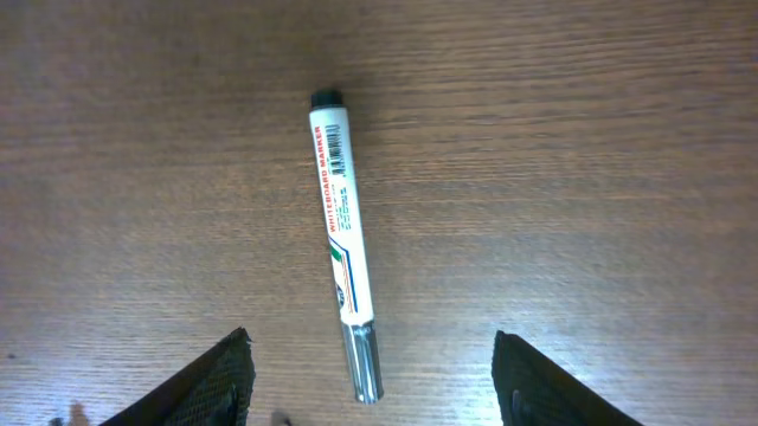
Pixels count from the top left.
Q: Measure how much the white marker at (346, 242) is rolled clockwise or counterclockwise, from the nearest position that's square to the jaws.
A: 9° counterclockwise
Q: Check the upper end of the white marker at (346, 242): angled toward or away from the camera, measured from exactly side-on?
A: toward
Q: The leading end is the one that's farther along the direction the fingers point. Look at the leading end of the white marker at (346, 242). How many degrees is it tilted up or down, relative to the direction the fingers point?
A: 72° up
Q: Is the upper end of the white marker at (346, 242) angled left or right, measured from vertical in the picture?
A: left
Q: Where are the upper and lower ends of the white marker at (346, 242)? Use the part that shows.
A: (323, 90) and (370, 403)
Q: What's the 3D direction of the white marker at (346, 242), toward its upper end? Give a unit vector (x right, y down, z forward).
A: x=-0.13, y=-0.98, z=-0.12
